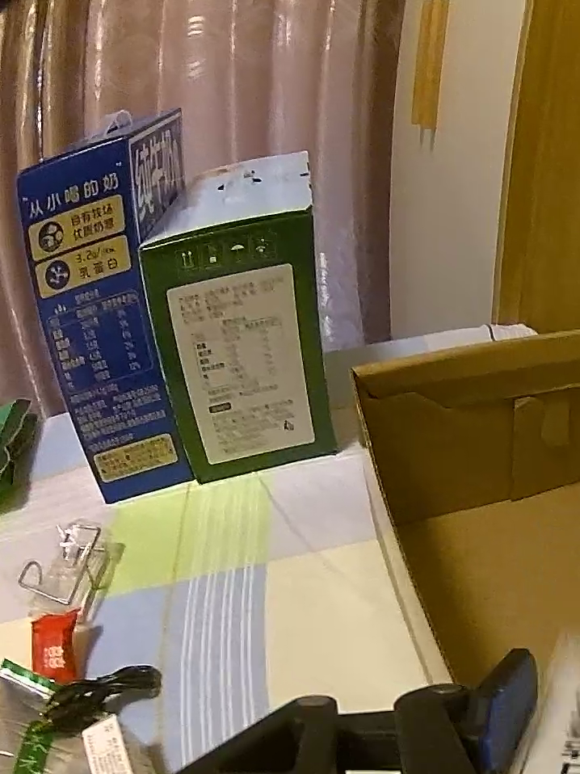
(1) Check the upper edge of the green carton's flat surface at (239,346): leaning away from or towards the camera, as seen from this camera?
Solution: Towards.
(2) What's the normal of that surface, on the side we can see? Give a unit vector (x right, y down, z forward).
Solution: [0.03, 0.49, -0.87]
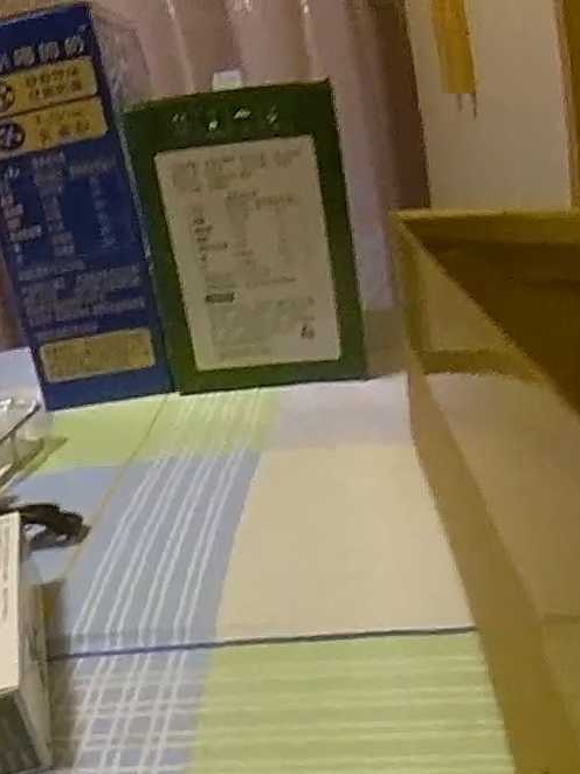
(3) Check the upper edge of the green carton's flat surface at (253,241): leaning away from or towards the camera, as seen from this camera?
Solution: Towards.
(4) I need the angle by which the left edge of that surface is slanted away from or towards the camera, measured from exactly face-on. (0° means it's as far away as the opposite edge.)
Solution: 3° away.
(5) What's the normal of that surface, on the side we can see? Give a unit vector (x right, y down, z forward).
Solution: [-0.02, 0.35, -0.94]
